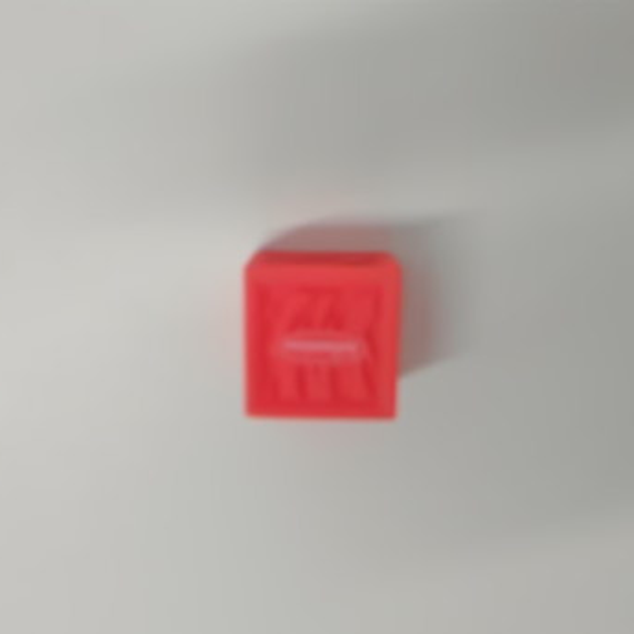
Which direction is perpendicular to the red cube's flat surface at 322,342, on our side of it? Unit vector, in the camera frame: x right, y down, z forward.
[0.01, 0.11, -0.99]
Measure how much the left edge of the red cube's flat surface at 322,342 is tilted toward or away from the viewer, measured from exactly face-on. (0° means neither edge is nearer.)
Toward by 1°
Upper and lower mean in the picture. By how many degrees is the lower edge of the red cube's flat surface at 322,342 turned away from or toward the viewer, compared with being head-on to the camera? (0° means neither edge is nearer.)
Away by 8°
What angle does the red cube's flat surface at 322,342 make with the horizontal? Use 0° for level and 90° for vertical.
3°
